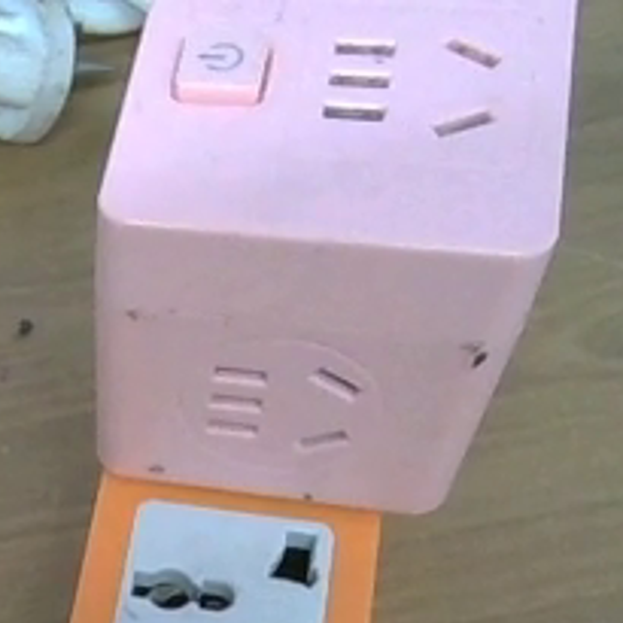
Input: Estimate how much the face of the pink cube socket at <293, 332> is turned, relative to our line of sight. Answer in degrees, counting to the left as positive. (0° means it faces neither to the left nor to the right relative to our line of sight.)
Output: 5
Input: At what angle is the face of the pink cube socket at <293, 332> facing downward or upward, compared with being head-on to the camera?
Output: 45° down
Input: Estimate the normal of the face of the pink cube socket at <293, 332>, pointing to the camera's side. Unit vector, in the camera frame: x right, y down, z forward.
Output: (-0.05, 0.70, -0.71)
